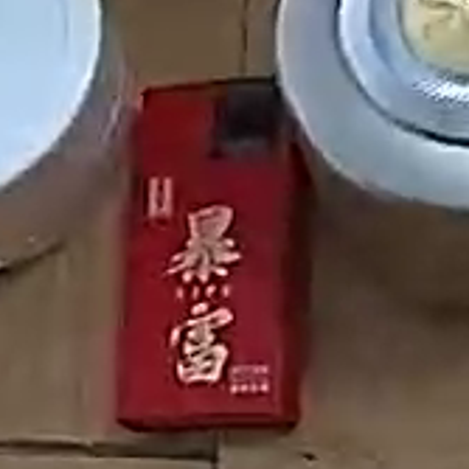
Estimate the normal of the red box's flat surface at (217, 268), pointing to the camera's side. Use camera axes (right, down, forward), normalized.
(-0.34, -0.32, -0.88)

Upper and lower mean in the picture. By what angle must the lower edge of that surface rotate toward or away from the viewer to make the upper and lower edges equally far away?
turn it 19 degrees away from the viewer

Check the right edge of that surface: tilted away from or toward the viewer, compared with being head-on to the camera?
toward

